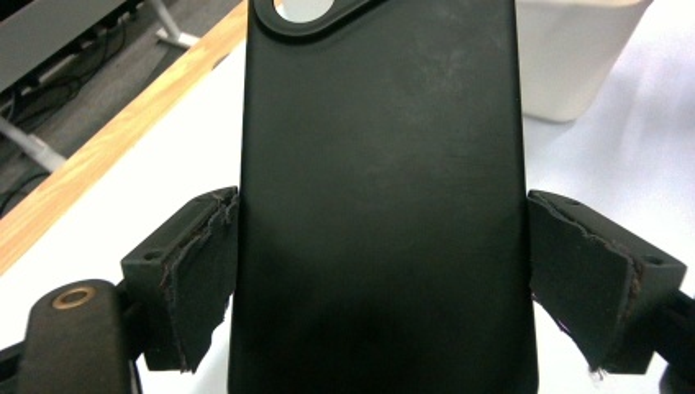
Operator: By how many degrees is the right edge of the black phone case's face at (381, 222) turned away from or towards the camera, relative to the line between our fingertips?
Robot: Towards by 1°
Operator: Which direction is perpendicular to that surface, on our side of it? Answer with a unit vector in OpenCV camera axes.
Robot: [-0.02, -0.18, -0.98]
